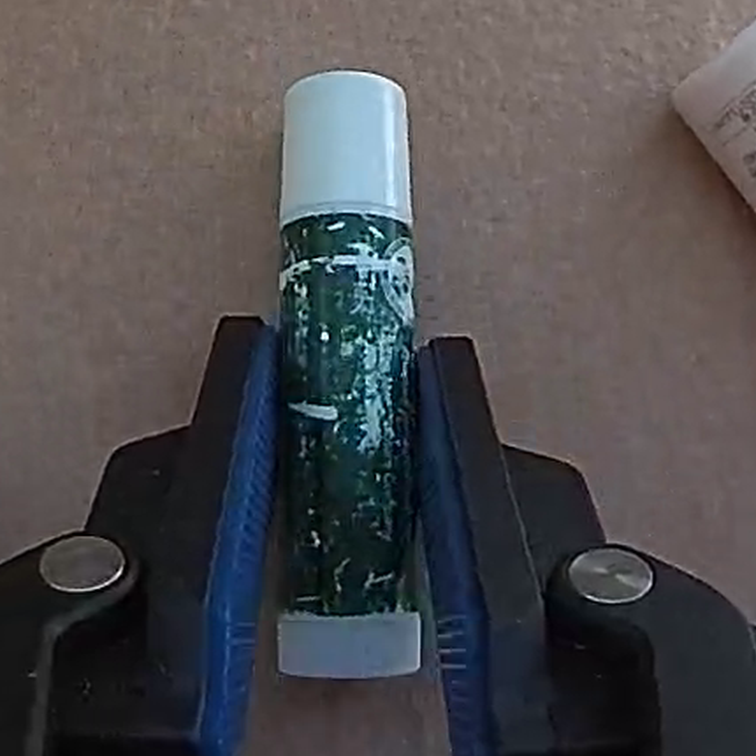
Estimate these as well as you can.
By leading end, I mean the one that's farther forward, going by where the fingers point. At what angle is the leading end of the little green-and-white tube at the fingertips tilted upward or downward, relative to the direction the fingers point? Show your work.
Ends: upper (348, 71); lower (348, 678)
Axis, lower to upper (right, down, forward): (-0.01, -0.99, 0.12)
Fingers: (-0.04, -0.52, 0.85)
Result: 52° upward
